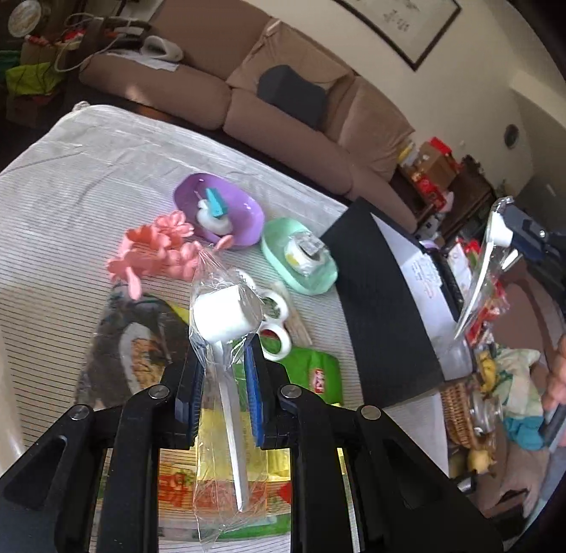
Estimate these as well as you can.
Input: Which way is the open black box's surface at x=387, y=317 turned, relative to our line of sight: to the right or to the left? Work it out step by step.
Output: Normal (right, down, forward): x=-0.80, y=-0.23, z=-0.55
Result: to the left
